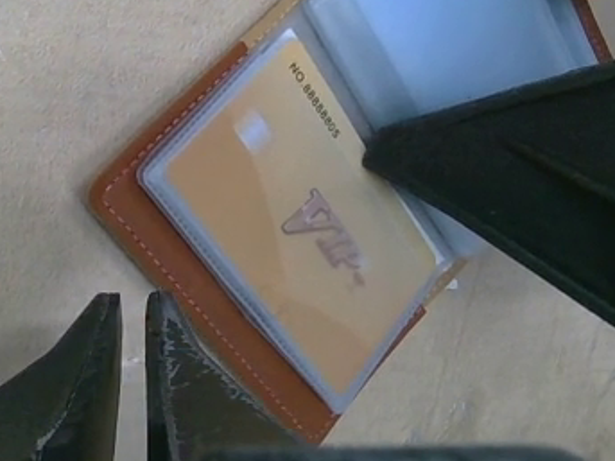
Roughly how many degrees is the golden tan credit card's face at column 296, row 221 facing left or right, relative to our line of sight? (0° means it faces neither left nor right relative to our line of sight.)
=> Right by 39°
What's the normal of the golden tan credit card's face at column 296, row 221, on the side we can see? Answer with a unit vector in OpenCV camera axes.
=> x=0.64, y=0.08, z=-0.76
